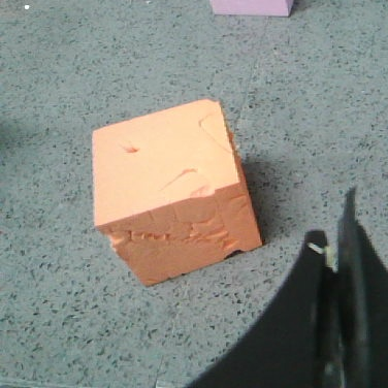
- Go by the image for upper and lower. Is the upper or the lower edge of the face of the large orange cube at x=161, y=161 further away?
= the upper edge
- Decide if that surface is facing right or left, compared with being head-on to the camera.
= left
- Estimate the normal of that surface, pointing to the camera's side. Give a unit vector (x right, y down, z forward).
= [-0.26, -0.57, -0.78]
